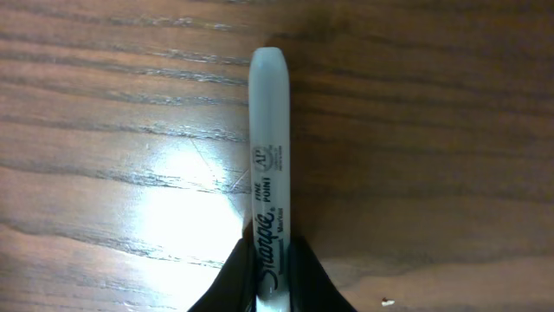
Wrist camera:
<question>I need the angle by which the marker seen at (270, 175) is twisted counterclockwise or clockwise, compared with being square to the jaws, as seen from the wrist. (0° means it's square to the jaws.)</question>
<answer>1° CCW</answer>
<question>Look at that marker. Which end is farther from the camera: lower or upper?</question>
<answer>lower</answer>
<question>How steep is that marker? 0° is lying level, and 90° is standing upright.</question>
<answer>7°</answer>
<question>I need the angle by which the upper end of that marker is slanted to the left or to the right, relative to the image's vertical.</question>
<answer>1° left</answer>
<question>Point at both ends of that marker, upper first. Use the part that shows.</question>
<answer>(269, 48) and (272, 311)</answer>
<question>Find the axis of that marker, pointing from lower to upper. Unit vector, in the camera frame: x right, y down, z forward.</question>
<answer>[-0.01, -0.98, -0.20]</answer>
